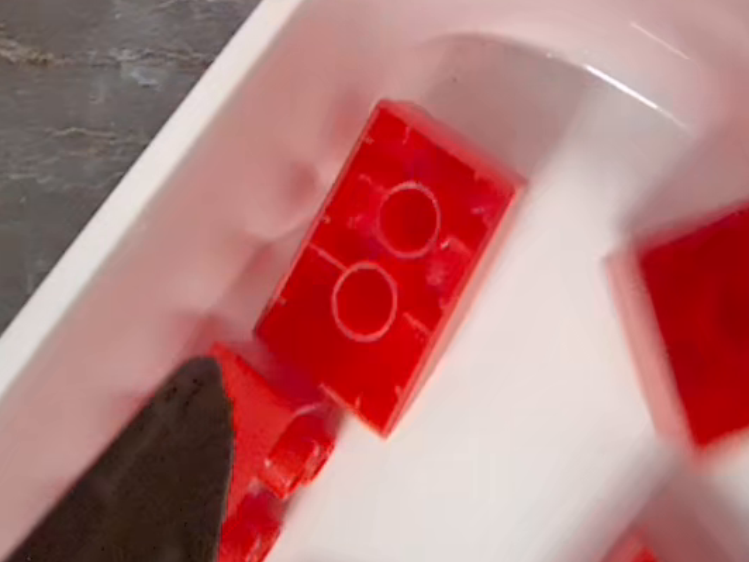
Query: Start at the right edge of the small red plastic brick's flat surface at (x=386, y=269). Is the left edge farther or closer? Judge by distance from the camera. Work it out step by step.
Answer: Normal (right, down, forward): [-0.19, -0.03, -0.98]
Result: farther
